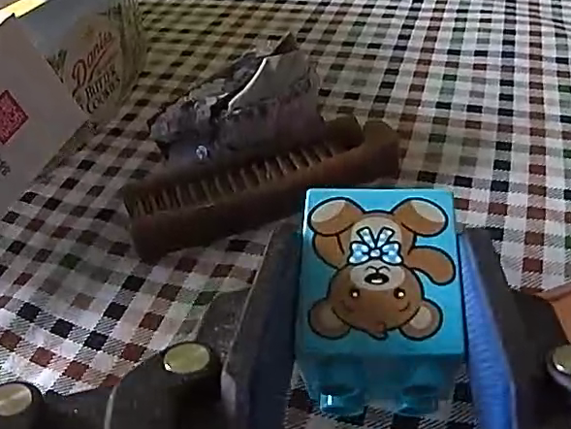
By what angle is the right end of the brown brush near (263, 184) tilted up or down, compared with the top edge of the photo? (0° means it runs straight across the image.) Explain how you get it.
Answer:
Ends: right (396, 133); left (129, 232)
Result: up by 20°
